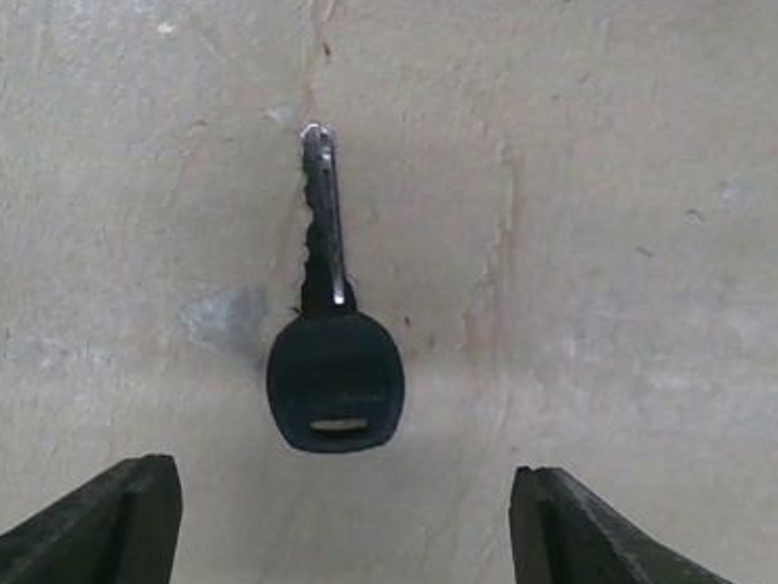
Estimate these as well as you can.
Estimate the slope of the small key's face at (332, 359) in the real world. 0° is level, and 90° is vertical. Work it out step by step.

Normal (right, down, forward): x=0.03, y=0.24, z=-0.97
Up: x=0.03, y=0.33, z=-0.94
Result: 5°.

